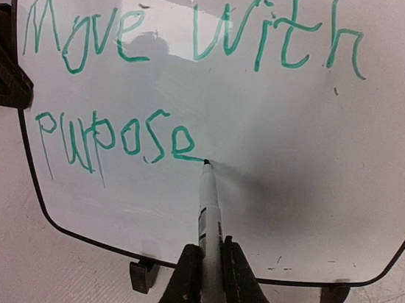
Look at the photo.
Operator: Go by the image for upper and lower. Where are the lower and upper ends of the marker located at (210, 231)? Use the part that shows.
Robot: (214, 302) and (207, 159)
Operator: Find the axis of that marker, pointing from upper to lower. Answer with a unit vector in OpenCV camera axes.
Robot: [0.01, 0.56, -0.83]
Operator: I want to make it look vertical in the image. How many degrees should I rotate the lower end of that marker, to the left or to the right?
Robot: Turn it to the left by 3 degrees.
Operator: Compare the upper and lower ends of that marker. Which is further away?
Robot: The upper end.
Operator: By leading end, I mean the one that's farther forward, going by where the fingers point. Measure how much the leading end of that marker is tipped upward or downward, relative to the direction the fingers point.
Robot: Upward by 2 degrees.
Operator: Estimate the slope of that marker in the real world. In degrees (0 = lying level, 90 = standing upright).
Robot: 25 degrees.
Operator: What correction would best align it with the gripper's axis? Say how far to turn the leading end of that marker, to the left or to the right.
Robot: Turn it to the right by 2 degrees.
